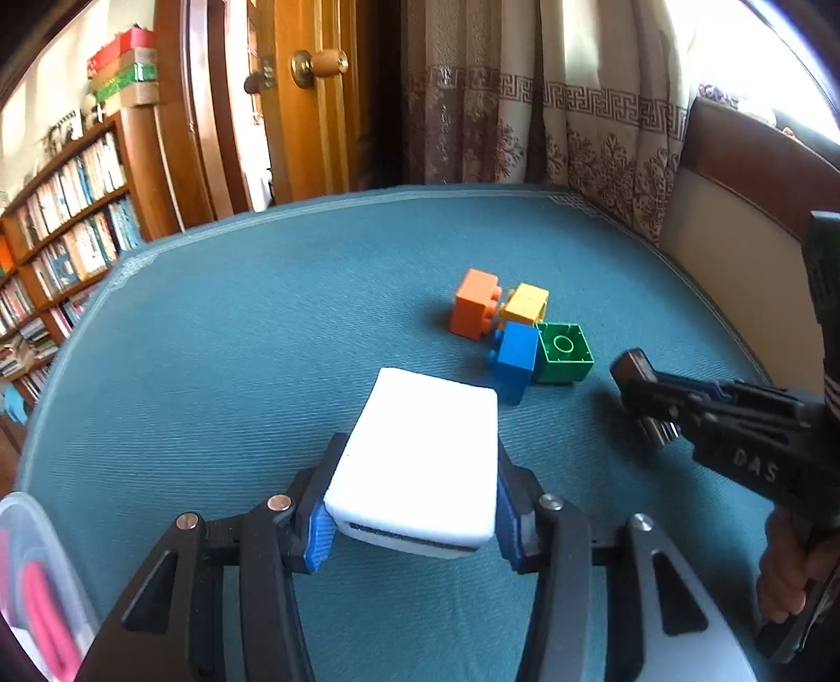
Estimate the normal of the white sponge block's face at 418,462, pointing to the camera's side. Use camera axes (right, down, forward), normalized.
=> (0.14, -0.73, -0.67)
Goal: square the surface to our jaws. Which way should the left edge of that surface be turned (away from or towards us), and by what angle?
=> Turn it 6° away from us
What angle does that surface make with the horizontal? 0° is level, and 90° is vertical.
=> 8°
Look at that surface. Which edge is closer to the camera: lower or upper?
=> The lower edge
